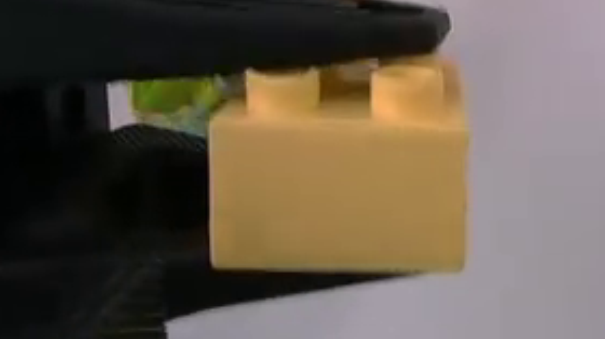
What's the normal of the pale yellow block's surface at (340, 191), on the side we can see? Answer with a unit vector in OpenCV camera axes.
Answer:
x=-0.14, y=0.31, z=-0.94
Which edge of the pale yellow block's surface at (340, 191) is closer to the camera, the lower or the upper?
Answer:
the upper edge
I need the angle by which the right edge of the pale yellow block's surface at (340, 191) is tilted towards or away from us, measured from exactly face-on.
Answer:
towards us by 6°
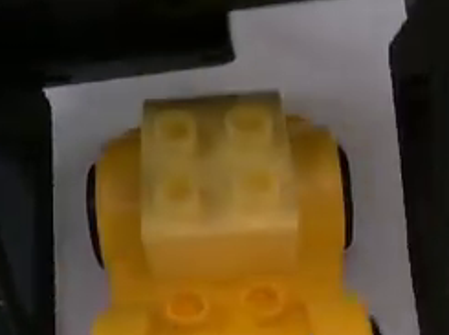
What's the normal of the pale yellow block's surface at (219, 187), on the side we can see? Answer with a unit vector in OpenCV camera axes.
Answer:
x=-0.07, y=-0.55, z=-0.83
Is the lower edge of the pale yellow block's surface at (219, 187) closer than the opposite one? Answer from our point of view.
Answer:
yes
